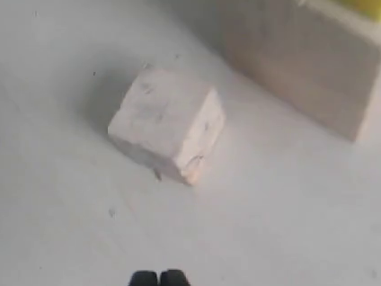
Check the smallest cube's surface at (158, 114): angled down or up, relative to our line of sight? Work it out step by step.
Normal (right, down, forward): x=-0.25, y=-0.35, z=-0.90
Result: up
